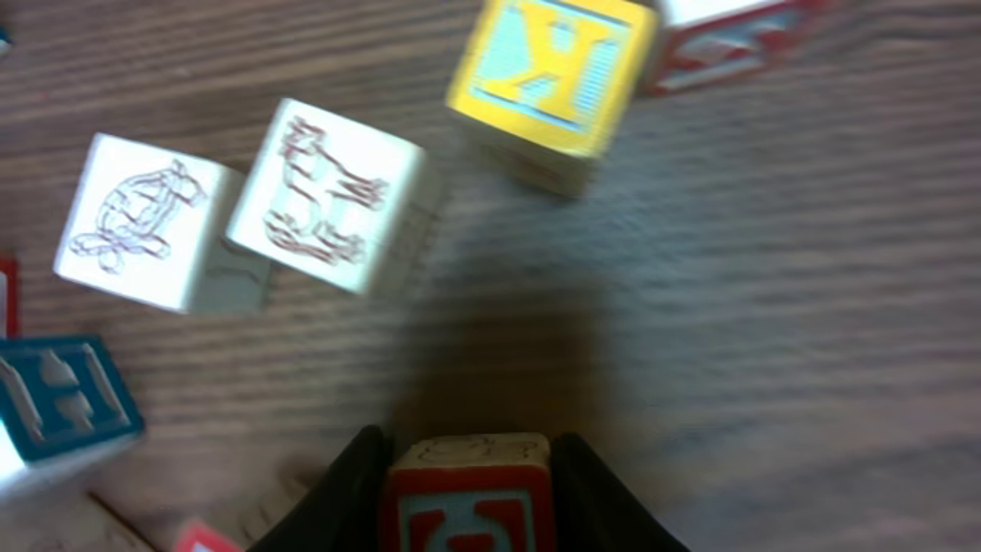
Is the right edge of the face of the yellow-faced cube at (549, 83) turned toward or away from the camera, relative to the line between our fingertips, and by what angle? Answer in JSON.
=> {"direction": "toward", "degrees": 6}
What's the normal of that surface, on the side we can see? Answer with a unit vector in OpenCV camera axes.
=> x=-0.11, y=-0.07, z=-0.99
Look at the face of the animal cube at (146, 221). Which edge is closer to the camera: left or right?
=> Right
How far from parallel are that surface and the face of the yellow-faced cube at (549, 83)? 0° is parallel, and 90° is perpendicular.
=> 1°
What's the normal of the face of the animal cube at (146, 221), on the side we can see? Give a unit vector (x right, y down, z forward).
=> x=-0.10, y=-0.05, z=-0.99
